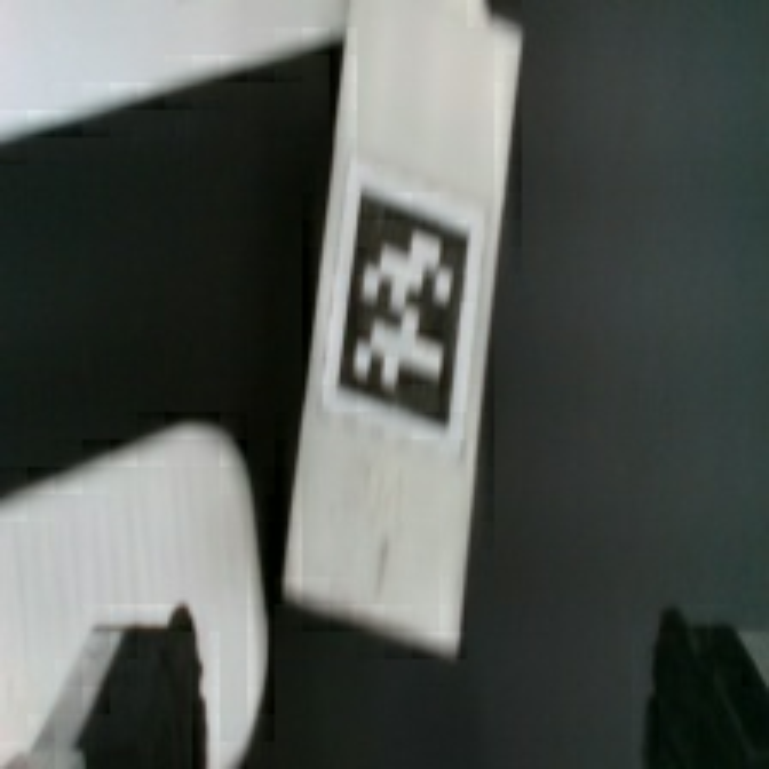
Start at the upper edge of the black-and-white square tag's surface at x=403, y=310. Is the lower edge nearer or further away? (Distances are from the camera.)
nearer
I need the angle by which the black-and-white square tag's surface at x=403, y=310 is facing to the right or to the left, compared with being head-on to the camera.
right by 5 degrees
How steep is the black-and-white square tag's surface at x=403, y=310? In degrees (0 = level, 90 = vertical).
4 degrees
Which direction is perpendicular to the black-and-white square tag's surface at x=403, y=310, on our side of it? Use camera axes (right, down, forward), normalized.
x=0.06, y=-0.13, z=-0.99
